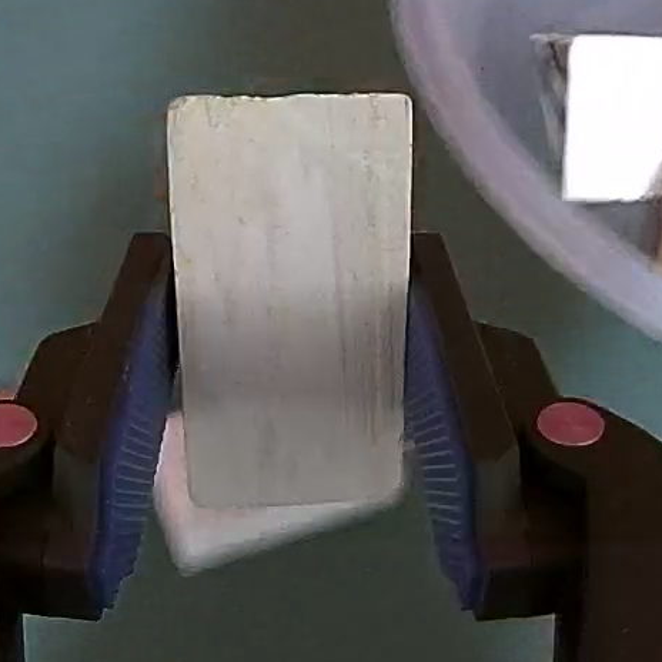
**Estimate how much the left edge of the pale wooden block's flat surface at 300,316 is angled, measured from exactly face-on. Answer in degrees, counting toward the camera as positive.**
5

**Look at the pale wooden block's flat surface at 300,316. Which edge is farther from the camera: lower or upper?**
Lower.

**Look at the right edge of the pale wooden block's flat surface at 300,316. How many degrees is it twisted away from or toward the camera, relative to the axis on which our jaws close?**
Away by 4°.

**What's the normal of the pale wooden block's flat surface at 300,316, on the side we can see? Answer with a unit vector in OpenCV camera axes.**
(0.11, 0.41, -0.91)

